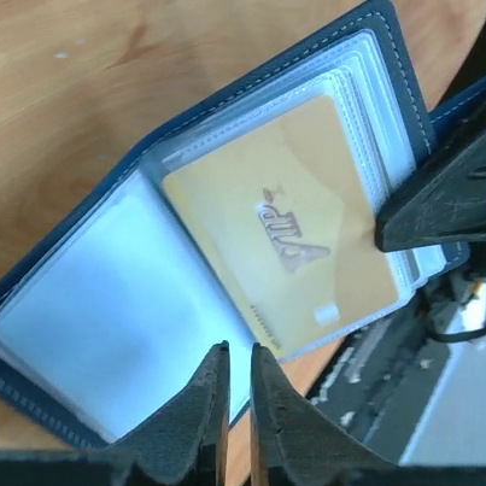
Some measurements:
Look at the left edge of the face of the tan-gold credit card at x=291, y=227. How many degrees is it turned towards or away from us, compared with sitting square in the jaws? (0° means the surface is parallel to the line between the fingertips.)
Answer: 10° towards us
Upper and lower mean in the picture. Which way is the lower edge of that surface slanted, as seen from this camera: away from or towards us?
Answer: away from us
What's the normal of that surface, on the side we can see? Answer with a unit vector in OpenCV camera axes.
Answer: [0.16, 0.44, -0.88]
